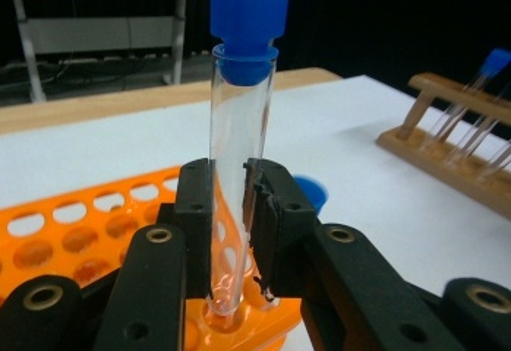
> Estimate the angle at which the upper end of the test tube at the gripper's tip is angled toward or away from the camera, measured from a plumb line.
0 deg.
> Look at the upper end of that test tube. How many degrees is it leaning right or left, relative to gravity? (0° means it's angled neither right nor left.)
7 deg left.
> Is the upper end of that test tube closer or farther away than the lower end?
Closer.
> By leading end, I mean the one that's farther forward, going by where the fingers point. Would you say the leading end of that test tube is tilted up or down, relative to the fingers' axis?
Down.
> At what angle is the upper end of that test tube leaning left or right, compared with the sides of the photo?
4 deg right.
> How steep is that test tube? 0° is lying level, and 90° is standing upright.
83 deg.
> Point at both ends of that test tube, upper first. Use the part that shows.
x=244, y=47 and x=224, y=315
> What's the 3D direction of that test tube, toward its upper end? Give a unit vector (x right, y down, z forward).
[0.10, -0.79, -0.60]
